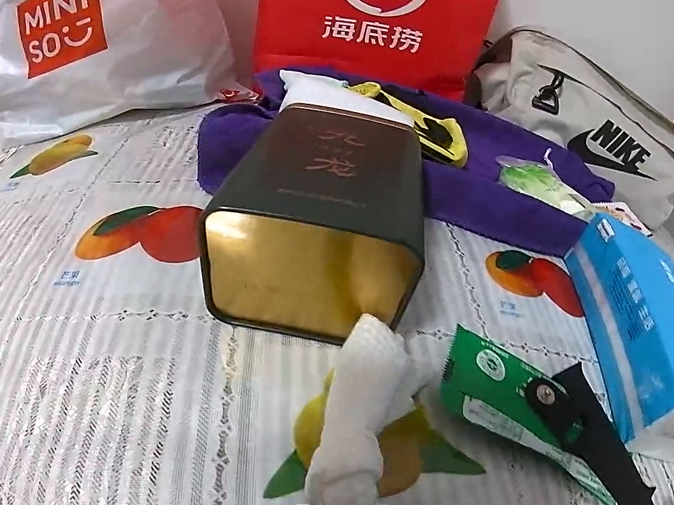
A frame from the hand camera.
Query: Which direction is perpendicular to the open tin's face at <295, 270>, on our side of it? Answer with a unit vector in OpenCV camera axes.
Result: (-0.14, 0.63, -0.76)
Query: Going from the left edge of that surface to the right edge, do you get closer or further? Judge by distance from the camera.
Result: closer
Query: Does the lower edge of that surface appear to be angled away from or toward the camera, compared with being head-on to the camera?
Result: away
